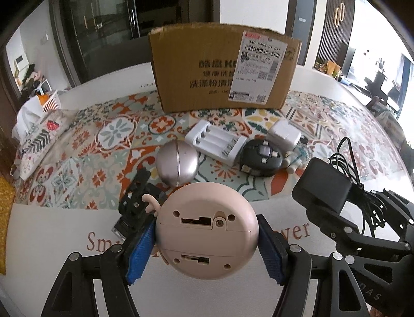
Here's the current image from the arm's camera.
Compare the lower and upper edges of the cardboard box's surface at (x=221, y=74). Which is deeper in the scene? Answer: lower
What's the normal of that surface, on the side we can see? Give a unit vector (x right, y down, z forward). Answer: x=0.06, y=0.80, z=-0.59
